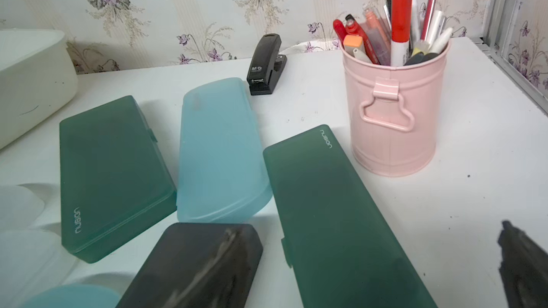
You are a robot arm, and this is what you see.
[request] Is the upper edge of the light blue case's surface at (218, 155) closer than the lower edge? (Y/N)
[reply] N
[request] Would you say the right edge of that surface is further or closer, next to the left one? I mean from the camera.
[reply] Closer
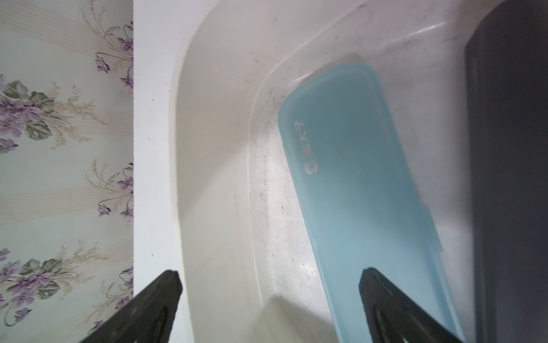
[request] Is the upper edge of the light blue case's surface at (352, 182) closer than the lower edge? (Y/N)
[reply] Y
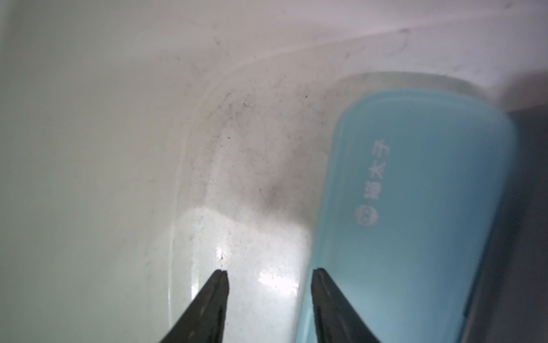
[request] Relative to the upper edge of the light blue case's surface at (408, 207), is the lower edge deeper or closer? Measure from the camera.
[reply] Deeper
